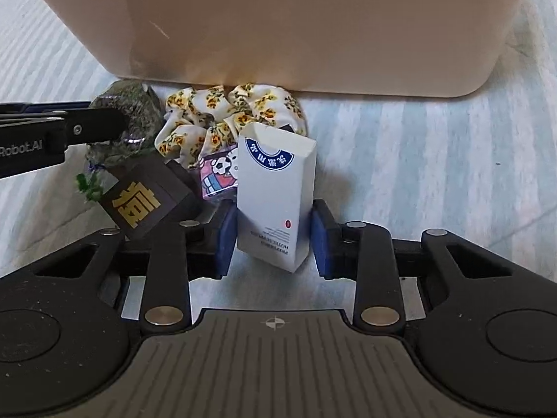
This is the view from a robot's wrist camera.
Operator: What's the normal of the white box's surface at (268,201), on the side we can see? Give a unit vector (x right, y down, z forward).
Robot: [-0.45, 0.44, -0.78]
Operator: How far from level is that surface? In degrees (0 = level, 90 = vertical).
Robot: 46 degrees
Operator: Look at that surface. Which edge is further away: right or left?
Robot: the left edge
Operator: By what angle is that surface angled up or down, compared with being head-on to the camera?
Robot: 29 degrees down
